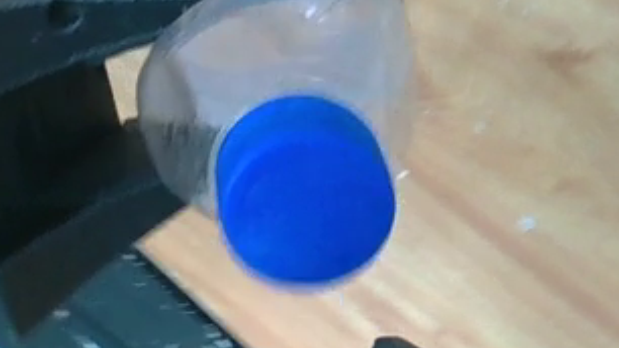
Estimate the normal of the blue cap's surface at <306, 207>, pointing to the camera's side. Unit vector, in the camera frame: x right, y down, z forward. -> [0.09, 0.31, -0.95]
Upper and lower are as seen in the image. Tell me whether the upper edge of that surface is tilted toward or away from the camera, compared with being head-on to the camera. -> Toward the camera
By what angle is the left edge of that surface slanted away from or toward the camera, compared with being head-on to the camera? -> Toward the camera by 5 deg
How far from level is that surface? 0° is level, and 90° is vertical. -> 36 deg
